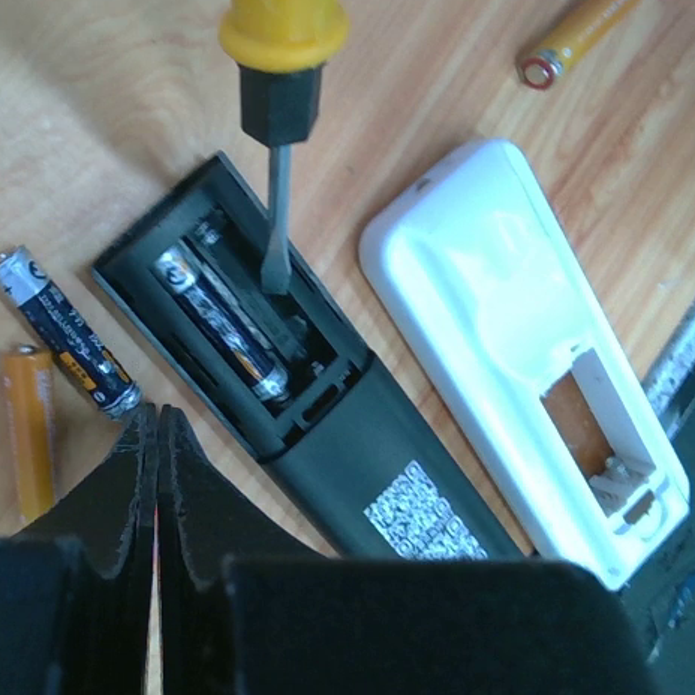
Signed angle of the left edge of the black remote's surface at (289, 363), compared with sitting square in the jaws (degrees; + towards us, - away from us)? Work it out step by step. Normal (right, down, forward): x=0.50, y=0.13, z=-0.86
Line between the fingertips: x=0.96, y=0.01, z=0.28
Result: 14
